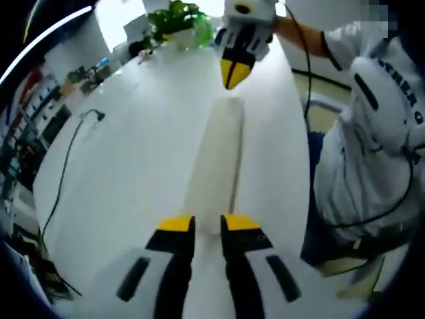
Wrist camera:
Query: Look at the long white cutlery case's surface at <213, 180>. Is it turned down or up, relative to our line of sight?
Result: Up
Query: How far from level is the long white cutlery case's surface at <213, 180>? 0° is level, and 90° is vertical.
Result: 1 degree
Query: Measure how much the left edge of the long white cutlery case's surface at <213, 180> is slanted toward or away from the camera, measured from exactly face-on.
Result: Away by 8 degrees
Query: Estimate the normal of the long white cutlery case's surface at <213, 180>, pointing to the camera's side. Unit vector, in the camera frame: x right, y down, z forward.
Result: x=-0.13, y=-0.54, z=-0.83
